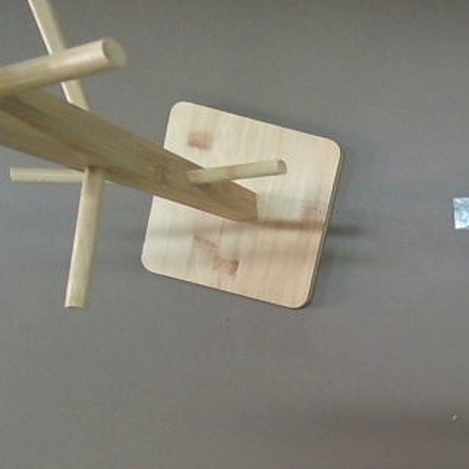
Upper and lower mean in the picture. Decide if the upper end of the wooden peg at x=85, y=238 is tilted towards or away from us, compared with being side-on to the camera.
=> away
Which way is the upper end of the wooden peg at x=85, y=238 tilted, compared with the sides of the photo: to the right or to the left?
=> right
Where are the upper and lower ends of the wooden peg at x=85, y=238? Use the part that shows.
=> x=96, y=167 and x=75, y=308
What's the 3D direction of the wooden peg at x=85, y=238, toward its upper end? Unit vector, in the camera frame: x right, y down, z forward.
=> (0.08, -0.86, 0.50)
